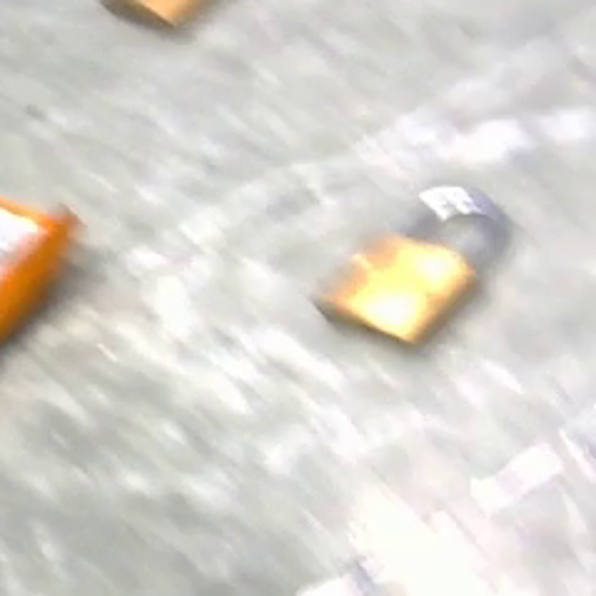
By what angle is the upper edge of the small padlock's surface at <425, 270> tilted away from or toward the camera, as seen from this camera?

45° away from the camera

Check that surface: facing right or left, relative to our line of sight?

Left

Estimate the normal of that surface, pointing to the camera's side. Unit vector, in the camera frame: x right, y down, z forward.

x=-0.26, y=-0.68, z=-0.69

